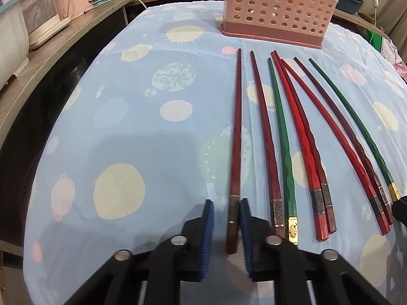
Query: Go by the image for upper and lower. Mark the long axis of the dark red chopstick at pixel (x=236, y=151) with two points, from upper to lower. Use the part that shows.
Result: (x=239, y=48) and (x=231, y=254)
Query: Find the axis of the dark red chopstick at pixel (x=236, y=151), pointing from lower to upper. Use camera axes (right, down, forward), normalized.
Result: (0.12, -0.86, 0.50)
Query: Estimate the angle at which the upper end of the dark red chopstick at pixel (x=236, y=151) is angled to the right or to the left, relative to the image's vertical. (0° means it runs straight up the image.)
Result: 2 deg right
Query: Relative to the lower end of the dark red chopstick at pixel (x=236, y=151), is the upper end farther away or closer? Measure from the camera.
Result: farther away
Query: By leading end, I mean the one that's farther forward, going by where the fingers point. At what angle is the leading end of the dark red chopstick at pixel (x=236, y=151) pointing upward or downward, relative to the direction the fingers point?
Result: 45 deg up
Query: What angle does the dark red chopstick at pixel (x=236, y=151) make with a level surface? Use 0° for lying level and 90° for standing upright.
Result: 0 deg
